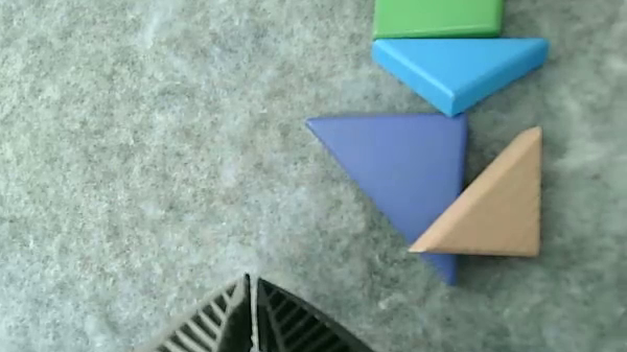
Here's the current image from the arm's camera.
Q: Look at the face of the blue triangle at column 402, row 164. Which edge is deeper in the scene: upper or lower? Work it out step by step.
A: Normal (right, down, forward): [-0.21, -0.18, -0.96]
Result: the upper edge
